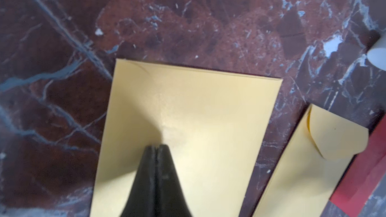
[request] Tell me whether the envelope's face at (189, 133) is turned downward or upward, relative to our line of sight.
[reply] downward
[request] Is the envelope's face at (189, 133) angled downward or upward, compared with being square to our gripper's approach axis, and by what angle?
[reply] upward by 12 degrees
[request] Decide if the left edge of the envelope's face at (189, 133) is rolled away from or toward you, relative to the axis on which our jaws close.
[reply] toward me
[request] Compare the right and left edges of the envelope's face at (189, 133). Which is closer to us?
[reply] the left edge
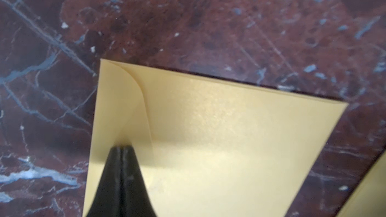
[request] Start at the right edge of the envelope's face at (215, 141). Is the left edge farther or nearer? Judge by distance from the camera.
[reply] nearer
